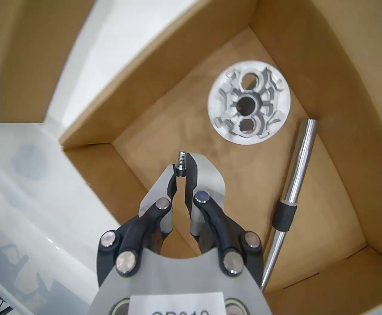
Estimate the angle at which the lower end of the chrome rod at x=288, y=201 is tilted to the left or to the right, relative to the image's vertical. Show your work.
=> Ends: lower x=260, y=290; upper x=309, y=118
Result: to the left by 16 degrees
